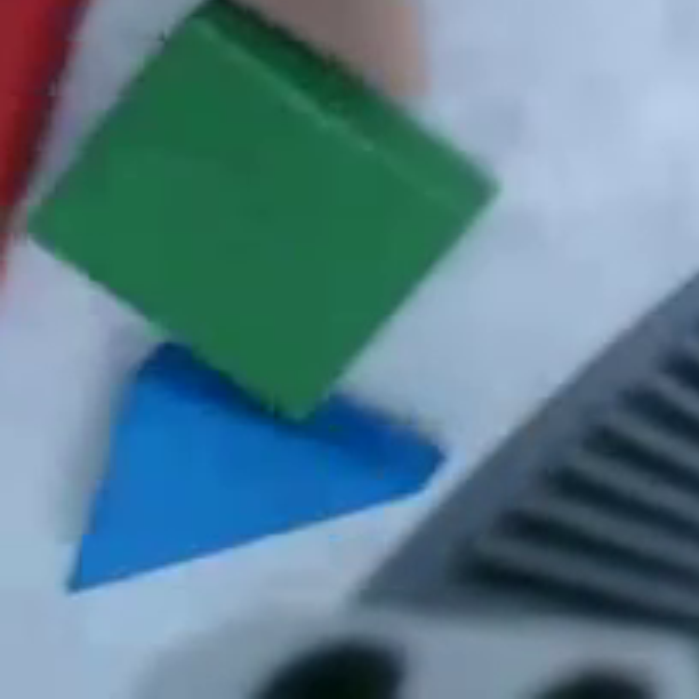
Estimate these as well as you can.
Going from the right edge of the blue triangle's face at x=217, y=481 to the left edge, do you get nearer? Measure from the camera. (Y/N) N
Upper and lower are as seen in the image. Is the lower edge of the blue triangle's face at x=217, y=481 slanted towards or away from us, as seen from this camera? away
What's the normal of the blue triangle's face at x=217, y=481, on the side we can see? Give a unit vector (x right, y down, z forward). (-0.39, 0.55, -0.74)
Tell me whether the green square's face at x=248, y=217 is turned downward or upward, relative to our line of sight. down
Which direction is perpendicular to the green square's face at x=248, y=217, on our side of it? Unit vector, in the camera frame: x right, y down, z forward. (-0.38, 0.54, -0.75)
